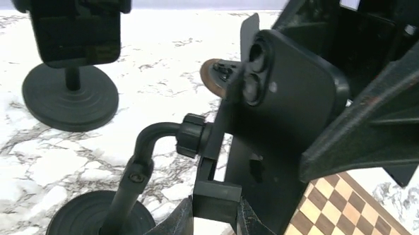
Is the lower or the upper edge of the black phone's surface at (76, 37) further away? The lower edge
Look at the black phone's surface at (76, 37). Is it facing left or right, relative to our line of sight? Right
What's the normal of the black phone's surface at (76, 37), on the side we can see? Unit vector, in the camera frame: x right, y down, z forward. x=0.56, y=0.60, z=-0.56
